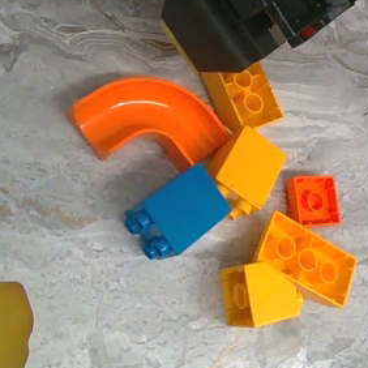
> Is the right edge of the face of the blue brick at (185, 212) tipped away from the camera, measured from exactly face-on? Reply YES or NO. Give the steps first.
Normal (right, down, forward): (0.35, -0.16, -0.92)
Result: YES
